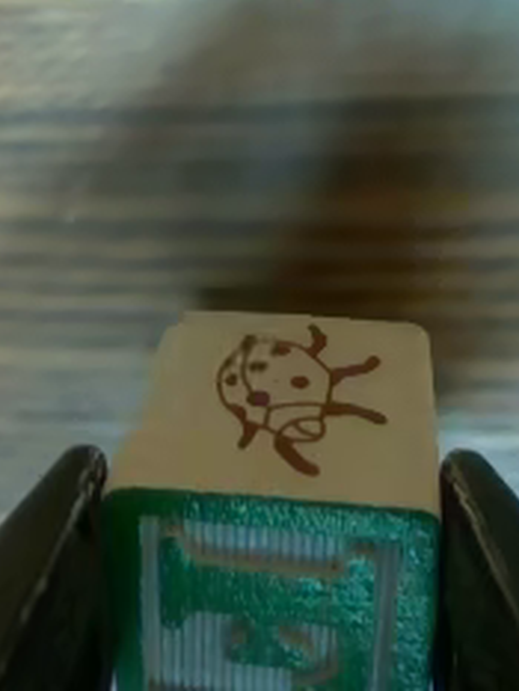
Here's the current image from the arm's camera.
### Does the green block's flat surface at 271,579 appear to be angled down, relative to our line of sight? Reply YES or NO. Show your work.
Normal (right, down, forward): x=-0.10, y=0.42, z=-0.90
Result: YES

